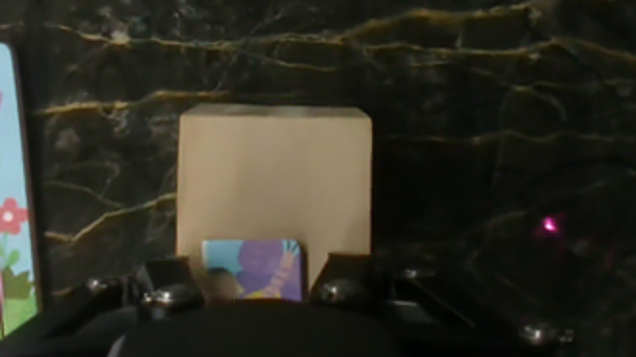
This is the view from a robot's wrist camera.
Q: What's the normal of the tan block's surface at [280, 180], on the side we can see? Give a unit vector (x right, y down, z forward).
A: (0.02, 0.13, -0.99)
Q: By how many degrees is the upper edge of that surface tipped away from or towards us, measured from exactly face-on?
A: 8 degrees towards us
